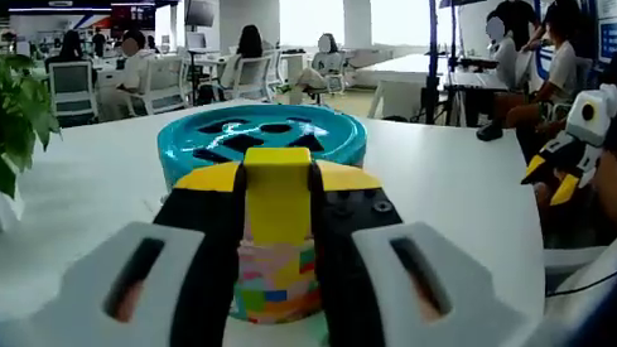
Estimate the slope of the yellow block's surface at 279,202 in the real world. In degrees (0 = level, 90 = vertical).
84°.
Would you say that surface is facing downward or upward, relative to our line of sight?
Down.
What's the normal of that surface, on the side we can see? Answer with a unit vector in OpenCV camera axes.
[0.07, 0.59, -0.81]
